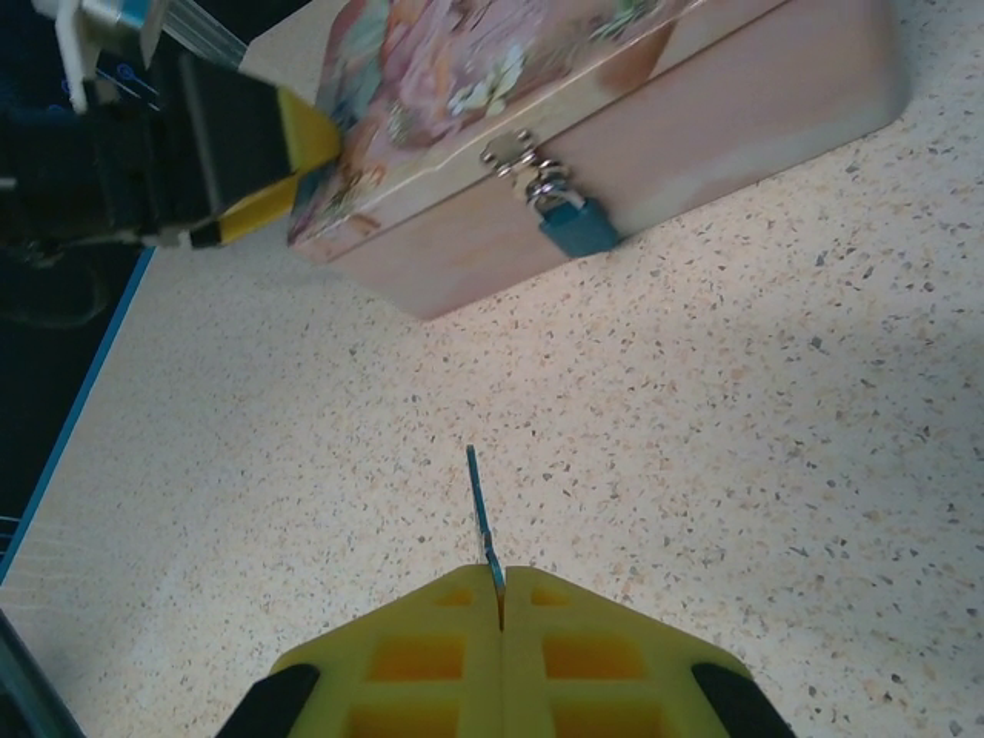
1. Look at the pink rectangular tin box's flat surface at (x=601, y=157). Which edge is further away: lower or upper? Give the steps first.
Normal (right, down, forward): (0.02, 0.90, -0.43)
Result: lower
